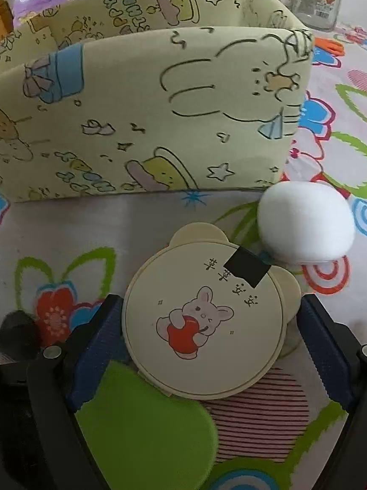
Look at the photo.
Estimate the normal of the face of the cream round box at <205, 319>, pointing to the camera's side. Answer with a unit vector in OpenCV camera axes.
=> (-0.12, -0.41, -0.91)
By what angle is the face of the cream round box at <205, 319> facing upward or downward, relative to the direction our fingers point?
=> upward by 42 deg
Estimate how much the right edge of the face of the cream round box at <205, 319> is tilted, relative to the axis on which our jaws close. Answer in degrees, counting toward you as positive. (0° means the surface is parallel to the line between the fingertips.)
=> 1
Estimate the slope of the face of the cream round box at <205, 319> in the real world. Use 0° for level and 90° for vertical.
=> 2 deg
